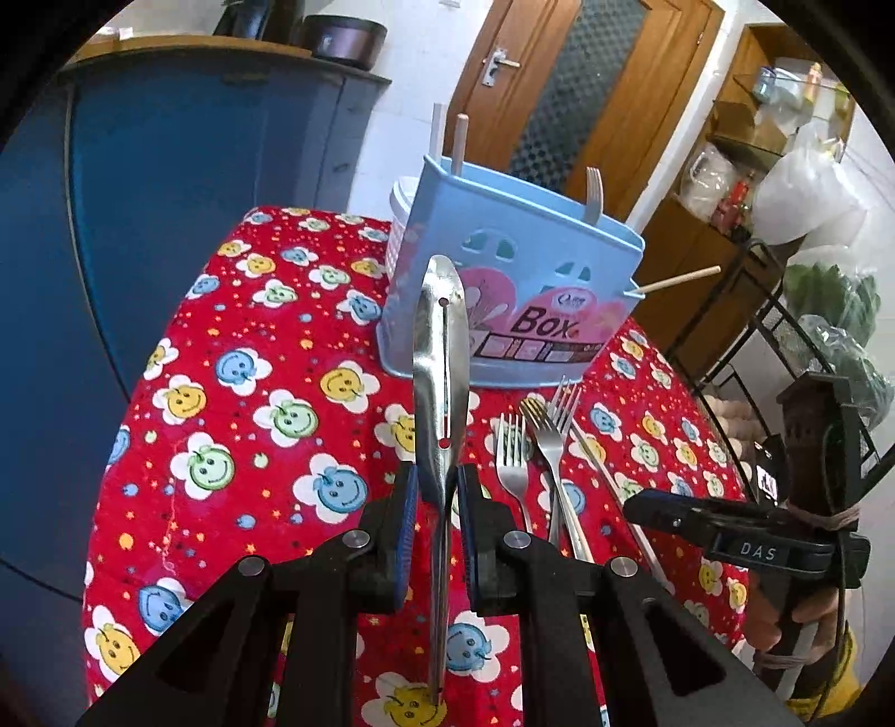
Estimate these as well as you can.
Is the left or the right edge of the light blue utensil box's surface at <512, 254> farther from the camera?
The right edge.
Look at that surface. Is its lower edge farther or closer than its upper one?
Farther.
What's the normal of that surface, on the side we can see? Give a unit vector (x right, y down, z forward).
[0.21, 0.71, -0.67]
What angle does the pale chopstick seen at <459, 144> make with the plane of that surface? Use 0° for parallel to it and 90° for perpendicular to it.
17°.
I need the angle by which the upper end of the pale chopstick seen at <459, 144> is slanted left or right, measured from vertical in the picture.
Right by 7°.
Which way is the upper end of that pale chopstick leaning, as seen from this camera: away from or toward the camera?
Toward the camera.
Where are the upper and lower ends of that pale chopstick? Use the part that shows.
<463, 113> and <455, 175>
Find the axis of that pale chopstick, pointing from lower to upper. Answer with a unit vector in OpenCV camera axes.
[0.09, -0.44, -0.89]
